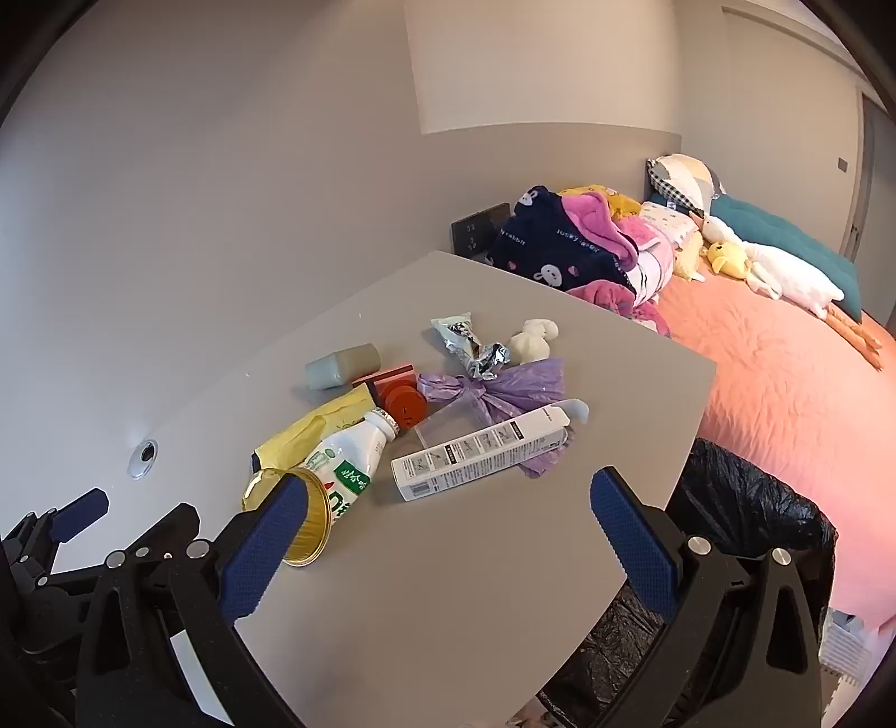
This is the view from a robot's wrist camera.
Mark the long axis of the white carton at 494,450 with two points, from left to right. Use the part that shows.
397,485 and 588,409
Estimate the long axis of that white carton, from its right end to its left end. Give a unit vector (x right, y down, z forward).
(-0.93, 0.32, -0.16)
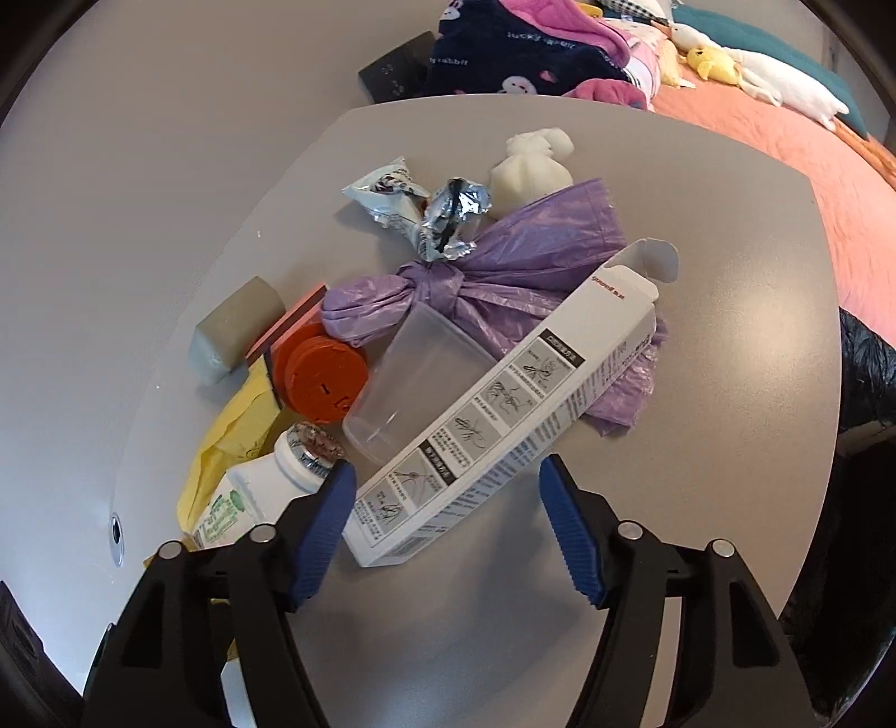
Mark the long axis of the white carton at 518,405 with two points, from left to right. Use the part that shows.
350,553 and 671,244
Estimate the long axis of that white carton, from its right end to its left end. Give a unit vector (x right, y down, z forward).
(-0.72, 0.69, 0.01)
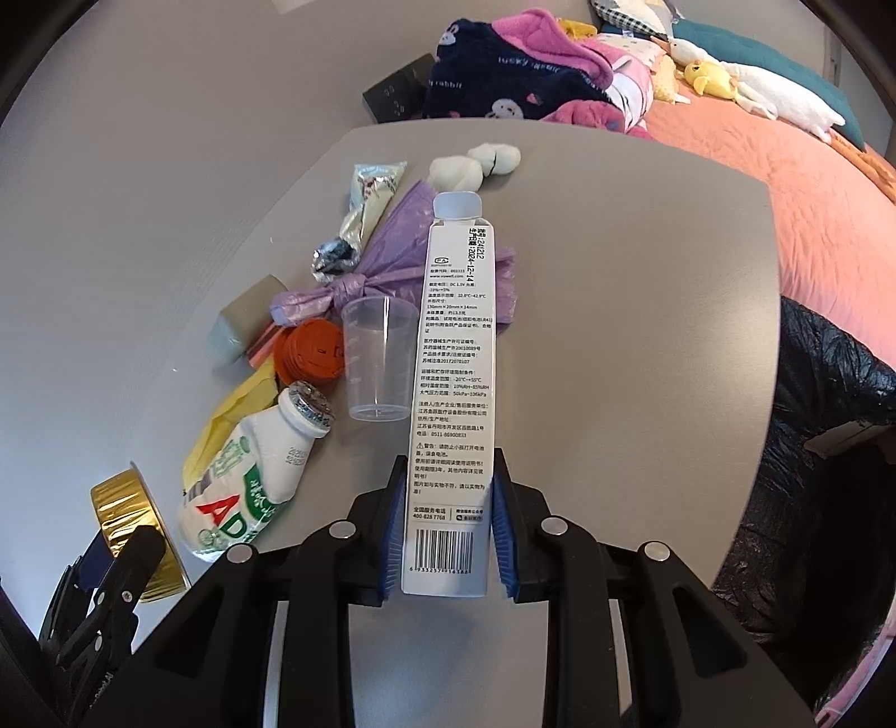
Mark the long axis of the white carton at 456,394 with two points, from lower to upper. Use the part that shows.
446,596 and 464,192
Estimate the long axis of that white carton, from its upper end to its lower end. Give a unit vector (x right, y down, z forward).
(-0.05, 0.94, -0.34)
